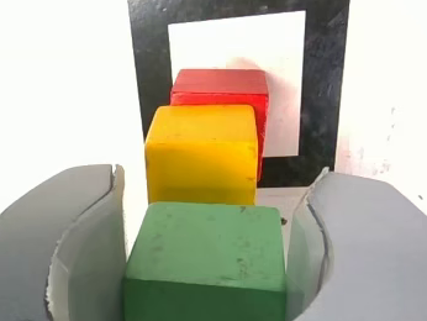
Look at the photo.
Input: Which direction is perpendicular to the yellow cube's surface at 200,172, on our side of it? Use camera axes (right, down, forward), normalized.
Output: (-0.06, 0.36, -0.93)
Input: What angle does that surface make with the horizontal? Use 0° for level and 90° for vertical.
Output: 4 deg.
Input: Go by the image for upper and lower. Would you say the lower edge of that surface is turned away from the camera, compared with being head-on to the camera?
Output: Yes.
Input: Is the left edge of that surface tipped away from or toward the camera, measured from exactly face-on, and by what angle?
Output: Away by 5 deg.
